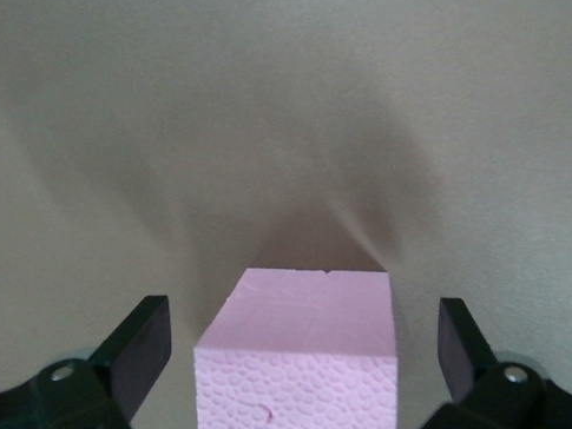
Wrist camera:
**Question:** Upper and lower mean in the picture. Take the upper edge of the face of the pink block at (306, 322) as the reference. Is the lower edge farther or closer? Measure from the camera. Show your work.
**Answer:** Normal (right, down, forward): x=0.00, y=-0.95, z=-0.30
Result: Closer.

